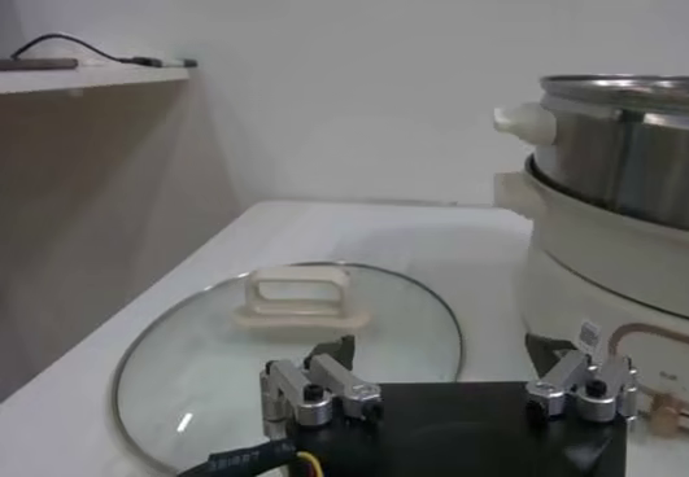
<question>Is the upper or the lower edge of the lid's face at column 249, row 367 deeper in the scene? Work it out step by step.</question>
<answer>Normal (right, down, forward): (-0.05, -0.91, -0.42)
Result: upper</answer>
